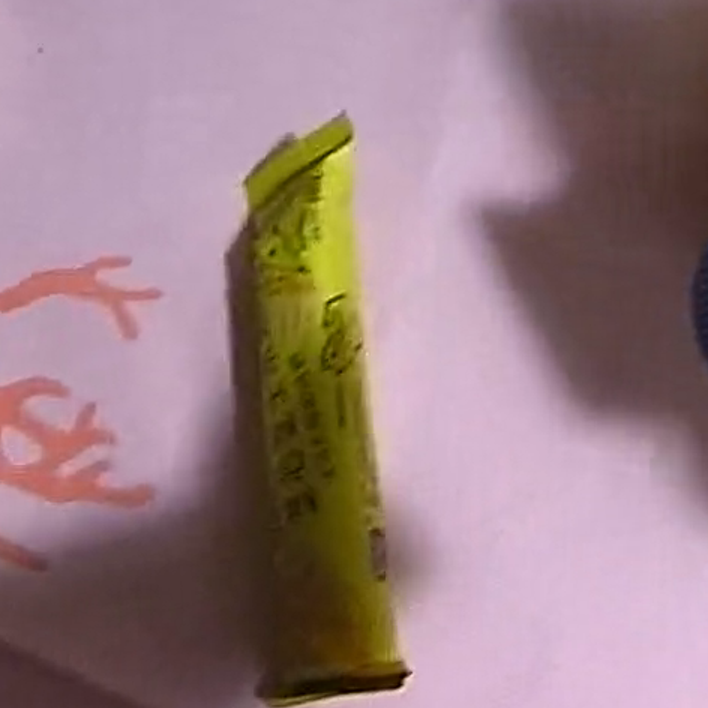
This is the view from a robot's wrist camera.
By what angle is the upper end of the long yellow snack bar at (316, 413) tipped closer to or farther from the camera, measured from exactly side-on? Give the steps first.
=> Ends: upper (294, 119); lower (341, 702)
Axis, lower to upper (right, down, forward): (-0.09, -0.94, 0.32)
Result: 17° farther from the camera.
